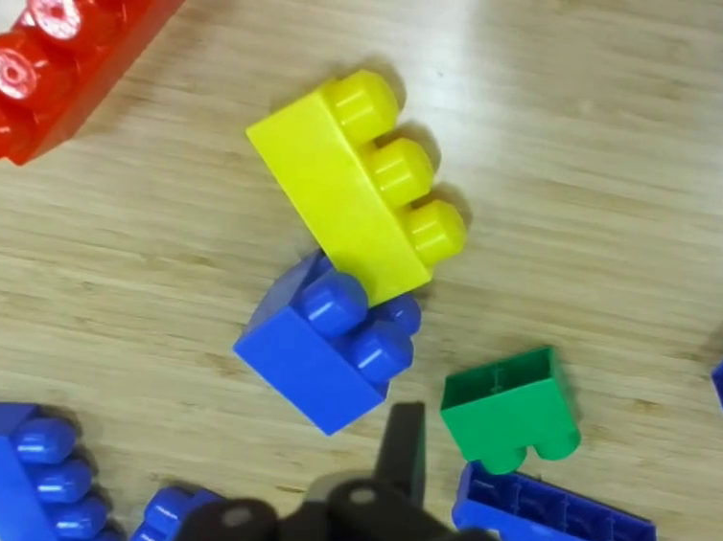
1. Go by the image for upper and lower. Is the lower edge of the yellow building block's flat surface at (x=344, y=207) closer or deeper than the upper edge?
deeper
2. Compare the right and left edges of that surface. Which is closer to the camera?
the right edge
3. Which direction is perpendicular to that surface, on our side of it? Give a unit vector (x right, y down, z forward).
(-0.20, 0.44, -0.88)
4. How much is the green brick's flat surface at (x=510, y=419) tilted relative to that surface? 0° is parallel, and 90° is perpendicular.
8°
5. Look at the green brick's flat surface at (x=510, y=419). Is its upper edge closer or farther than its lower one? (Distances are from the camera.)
closer
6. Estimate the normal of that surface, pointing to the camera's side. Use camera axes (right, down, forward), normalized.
(-0.14, 0.56, -0.82)
